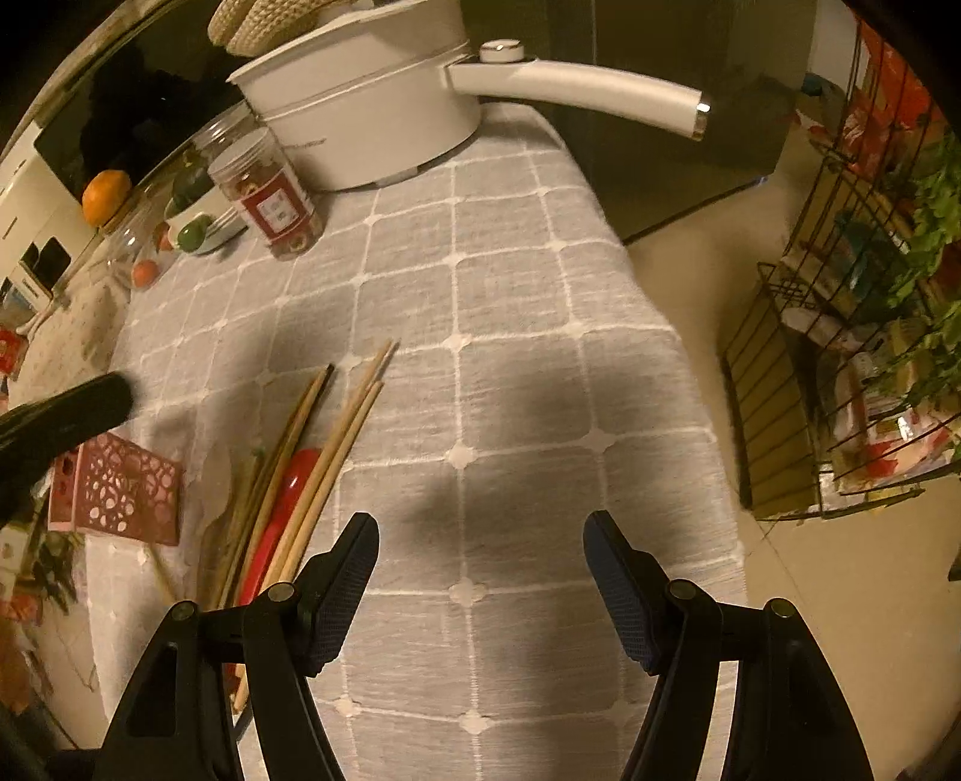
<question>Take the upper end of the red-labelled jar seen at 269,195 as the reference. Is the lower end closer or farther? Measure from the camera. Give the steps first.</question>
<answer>Ends: lower 307,249; upper 234,142
Axis, upper to lower (right, down, forward): [0.16, 0.43, 0.89]
Result: farther</answer>
